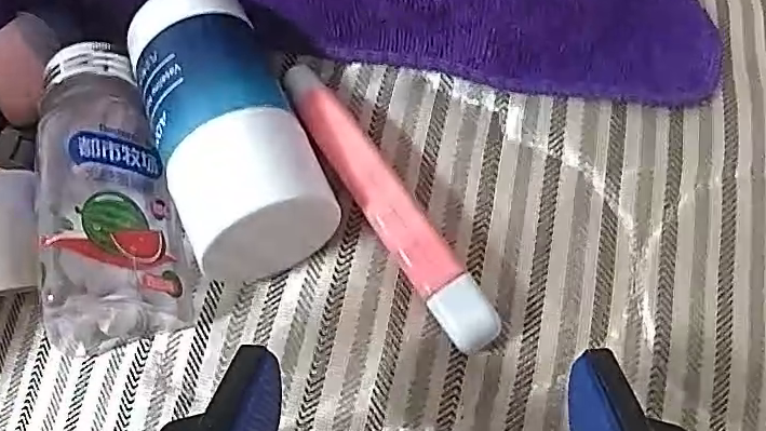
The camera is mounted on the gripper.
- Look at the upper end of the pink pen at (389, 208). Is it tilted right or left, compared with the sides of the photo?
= left
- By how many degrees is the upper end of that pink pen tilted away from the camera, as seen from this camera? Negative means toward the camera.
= 25
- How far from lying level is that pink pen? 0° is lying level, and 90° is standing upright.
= 0 degrees
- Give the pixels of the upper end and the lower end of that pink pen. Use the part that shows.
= (289, 69) and (490, 347)
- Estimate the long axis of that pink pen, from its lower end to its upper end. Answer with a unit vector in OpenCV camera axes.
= (-0.54, -0.75, 0.39)
